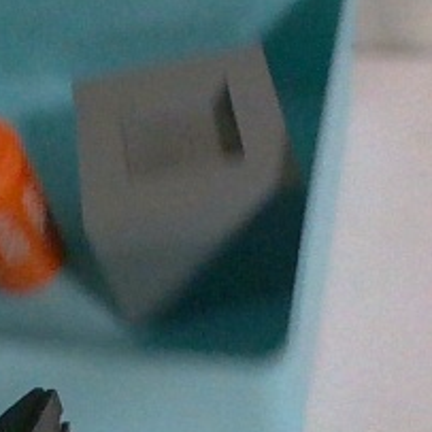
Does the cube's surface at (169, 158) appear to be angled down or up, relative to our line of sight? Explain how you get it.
Normal (right, down, forward): (-0.11, -0.67, -0.74)
Result: Up

